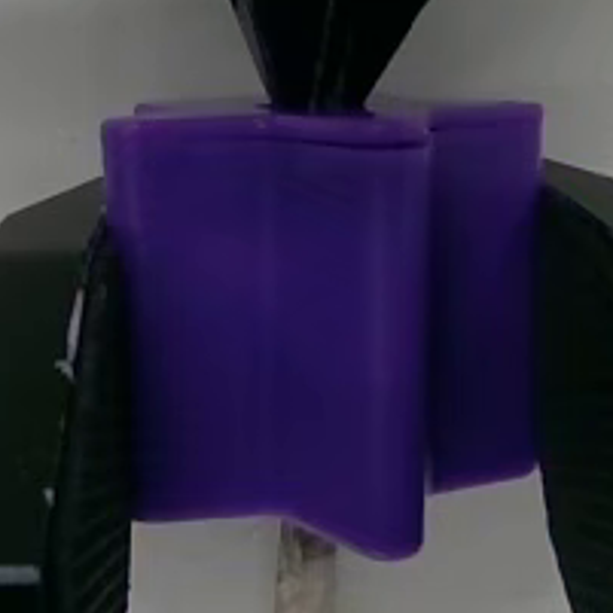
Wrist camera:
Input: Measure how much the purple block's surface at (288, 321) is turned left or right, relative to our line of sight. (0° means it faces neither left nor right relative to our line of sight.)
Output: 7 degrees left.
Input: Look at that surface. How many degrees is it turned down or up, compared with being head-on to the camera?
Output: 16 degrees down.
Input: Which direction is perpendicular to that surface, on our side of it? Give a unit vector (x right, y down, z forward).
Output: [-0.11, 0.26, -0.96]
